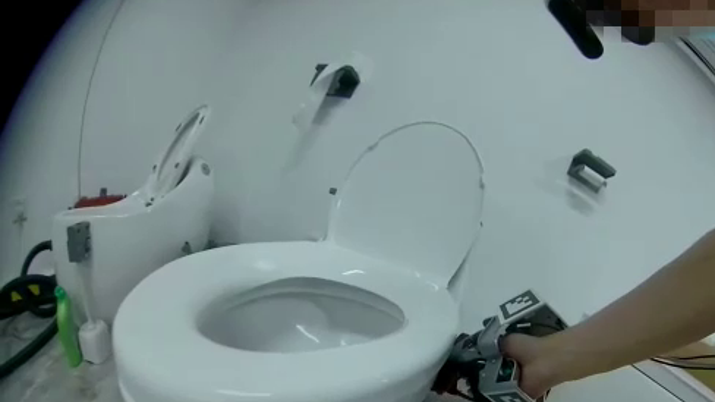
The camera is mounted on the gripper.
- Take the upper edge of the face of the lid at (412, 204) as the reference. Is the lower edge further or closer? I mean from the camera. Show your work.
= Normal (right, down, forward): [-0.29, -0.42, -0.86]
Result: Closer
